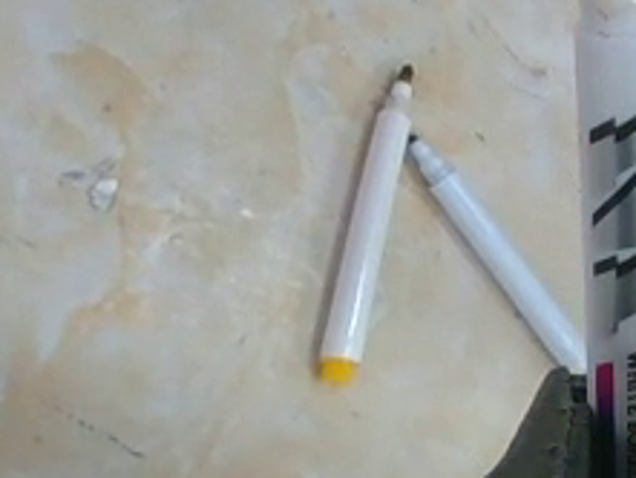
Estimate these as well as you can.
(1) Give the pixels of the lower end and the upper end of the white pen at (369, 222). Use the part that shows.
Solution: (334, 382) and (405, 64)
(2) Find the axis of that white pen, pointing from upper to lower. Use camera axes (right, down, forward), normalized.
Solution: (-0.21, 0.93, -0.30)
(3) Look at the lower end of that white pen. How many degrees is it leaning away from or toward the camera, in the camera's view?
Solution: 19° toward
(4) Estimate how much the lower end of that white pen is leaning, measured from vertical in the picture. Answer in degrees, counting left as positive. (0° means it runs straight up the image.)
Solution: 12
